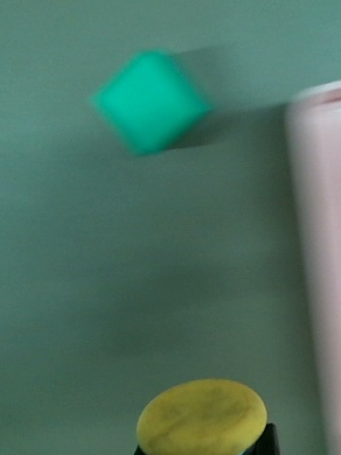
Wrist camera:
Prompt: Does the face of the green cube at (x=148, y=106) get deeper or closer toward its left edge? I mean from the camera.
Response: Deeper

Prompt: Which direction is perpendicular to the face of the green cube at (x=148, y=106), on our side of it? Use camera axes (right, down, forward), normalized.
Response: (-0.20, 0.28, -0.94)

